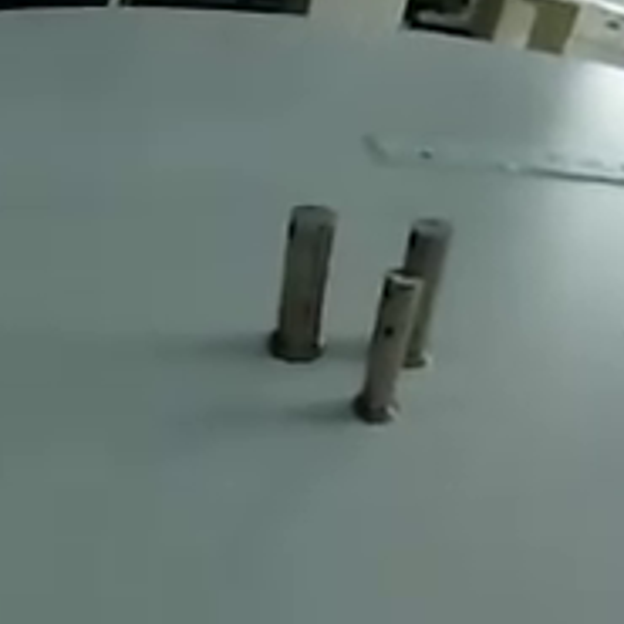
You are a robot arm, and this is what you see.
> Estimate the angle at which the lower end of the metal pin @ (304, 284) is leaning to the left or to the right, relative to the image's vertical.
7 degrees left
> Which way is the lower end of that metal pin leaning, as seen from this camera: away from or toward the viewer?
away
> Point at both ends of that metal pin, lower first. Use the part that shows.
(295, 362) and (314, 206)
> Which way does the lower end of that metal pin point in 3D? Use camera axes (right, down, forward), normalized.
[-0.10, 0.86, 0.51]
